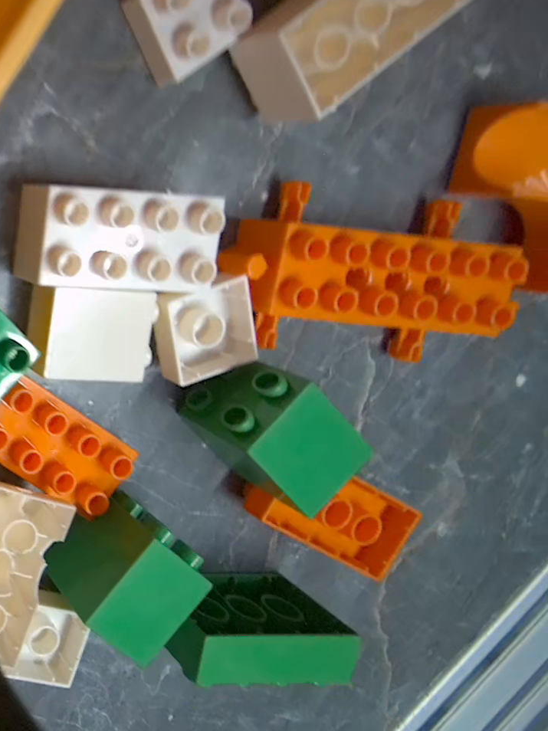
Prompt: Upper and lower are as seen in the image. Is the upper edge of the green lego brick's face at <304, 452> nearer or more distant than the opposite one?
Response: Nearer.

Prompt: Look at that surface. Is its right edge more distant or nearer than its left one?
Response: More distant.

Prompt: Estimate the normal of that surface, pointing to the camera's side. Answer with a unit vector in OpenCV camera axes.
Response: (0.70, 0.28, -0.65)

